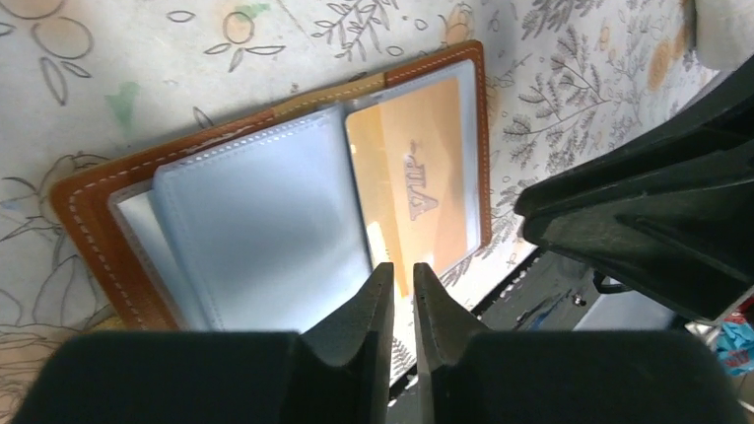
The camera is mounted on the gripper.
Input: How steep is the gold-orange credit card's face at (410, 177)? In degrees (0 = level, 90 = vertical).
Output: 1 degree.
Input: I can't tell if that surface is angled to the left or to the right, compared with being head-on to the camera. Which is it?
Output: Right.
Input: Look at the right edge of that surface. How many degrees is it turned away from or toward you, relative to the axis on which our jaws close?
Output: 43 degrees away.
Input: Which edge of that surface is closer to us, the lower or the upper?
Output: Upper.
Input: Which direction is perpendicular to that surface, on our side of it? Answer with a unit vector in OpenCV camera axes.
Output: x=0.63, y=0.30, z=-0.72
